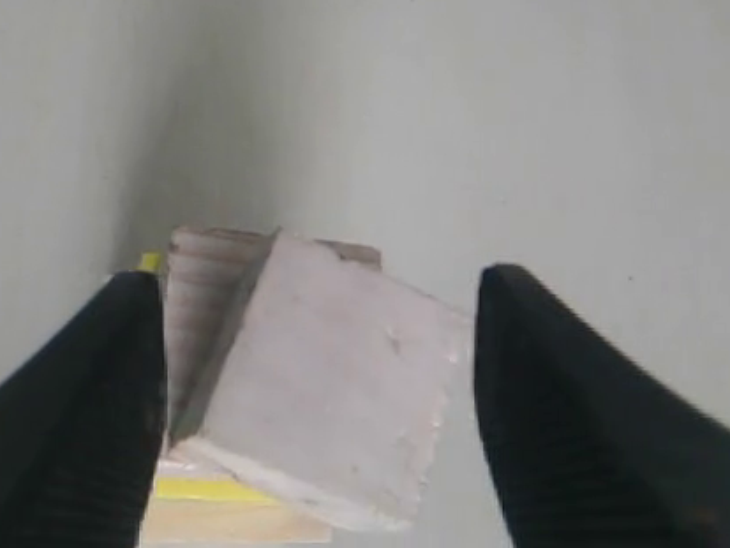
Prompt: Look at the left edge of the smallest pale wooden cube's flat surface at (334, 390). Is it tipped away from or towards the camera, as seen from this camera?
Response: Towards

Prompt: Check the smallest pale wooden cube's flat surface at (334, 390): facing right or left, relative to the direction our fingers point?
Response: Right

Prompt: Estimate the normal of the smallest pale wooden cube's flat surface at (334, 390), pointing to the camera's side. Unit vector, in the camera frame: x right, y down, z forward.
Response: x=0.31, y=-0.16, z=-0.94

